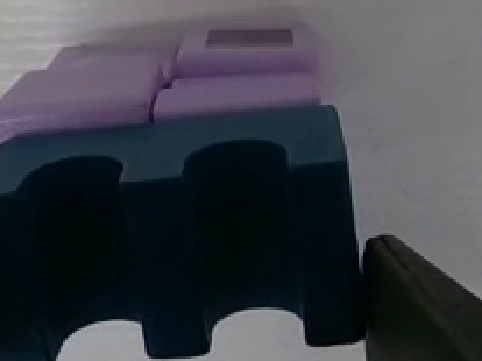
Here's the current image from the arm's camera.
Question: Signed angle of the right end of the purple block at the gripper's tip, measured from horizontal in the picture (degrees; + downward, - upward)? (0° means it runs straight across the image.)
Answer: -5

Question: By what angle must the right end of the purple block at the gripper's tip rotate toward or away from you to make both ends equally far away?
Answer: Turn it 2° toward me.

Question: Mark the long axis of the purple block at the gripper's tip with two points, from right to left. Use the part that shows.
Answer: [318, 87] and [150, 101]

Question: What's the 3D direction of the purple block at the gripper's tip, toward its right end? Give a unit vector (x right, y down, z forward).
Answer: [1.00, -0.09, 0.04]

